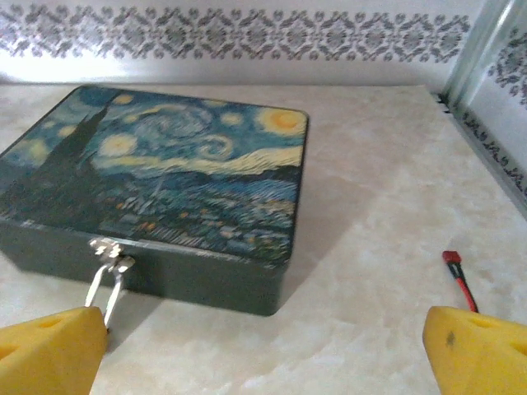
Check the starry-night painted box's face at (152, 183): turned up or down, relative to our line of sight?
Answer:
Up
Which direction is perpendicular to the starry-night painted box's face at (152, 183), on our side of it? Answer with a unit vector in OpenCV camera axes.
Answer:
(0.03, -0.67, -0.74)
